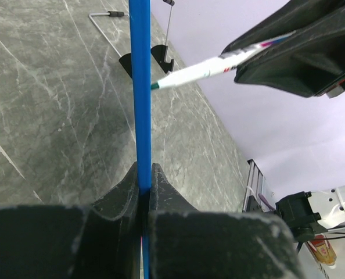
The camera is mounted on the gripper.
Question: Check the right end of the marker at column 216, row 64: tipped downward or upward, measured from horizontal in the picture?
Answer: Up

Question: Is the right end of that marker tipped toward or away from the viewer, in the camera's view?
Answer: Away

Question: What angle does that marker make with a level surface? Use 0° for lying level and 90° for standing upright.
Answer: 44 deg

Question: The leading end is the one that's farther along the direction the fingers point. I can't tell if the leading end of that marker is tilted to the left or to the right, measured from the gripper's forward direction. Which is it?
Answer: Right

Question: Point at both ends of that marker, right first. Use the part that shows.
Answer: column 295, row 34 and column 151, row 90

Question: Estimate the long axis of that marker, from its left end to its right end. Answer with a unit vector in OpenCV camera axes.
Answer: x=0.88, y=-0.40, z=0.25

